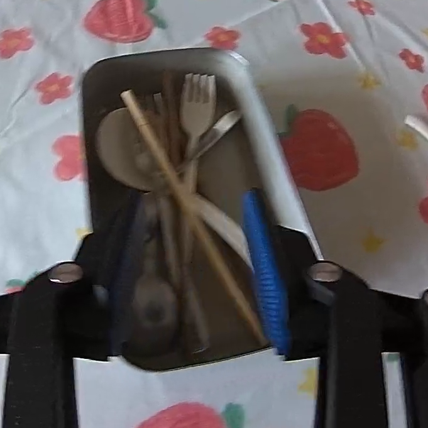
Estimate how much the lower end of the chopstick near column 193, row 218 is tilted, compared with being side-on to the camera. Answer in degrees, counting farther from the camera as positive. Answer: -6
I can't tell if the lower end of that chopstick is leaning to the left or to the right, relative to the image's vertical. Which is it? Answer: Right
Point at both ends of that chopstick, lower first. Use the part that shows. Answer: column 265, row 342 and column 125, row 90
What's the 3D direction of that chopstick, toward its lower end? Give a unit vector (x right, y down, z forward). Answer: x=0.49, y=0.87, z=-0.08
